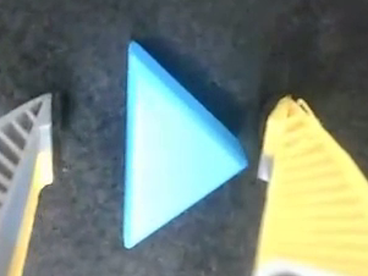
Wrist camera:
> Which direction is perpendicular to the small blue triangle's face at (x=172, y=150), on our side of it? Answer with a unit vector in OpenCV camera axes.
[0.10, 0.55, -0.83]
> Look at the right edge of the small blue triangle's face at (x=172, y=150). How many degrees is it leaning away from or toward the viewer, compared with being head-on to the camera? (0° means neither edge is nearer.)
6° away from the viewer
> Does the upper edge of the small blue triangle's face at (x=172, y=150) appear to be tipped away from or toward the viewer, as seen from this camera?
toward the viewer
